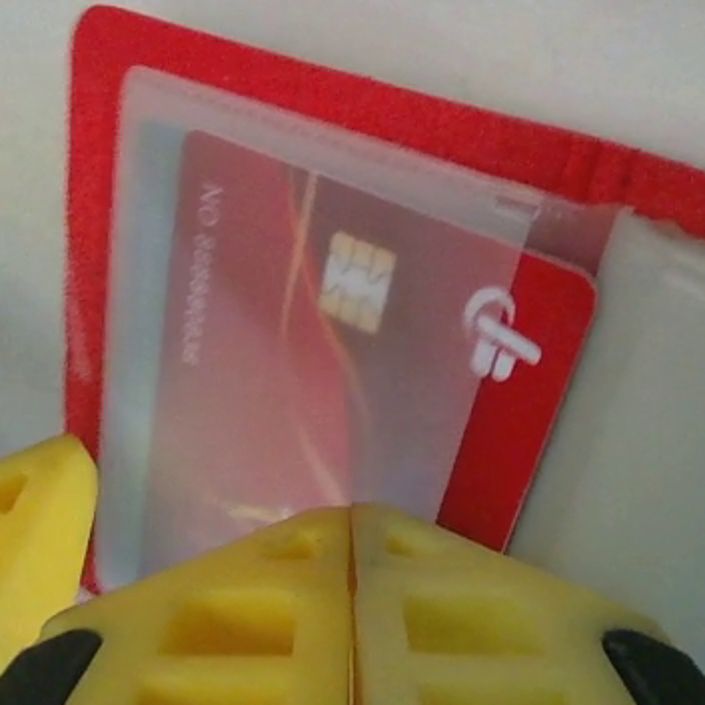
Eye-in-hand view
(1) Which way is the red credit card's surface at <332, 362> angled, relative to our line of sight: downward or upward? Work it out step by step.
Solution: Normal (right, down, forward): [-0.49, 0.37, -0.79]
Result: down
